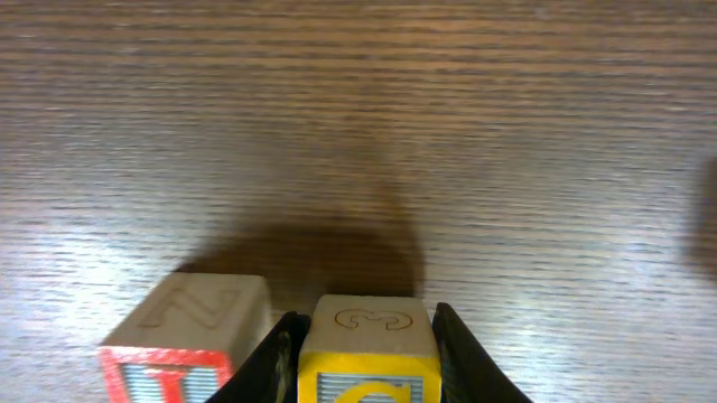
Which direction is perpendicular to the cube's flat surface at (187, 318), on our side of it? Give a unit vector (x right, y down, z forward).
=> [0.01, -0.92, -0.38]
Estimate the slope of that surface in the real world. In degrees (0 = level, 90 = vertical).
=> 87°
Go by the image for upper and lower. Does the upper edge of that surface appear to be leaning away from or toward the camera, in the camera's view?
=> away
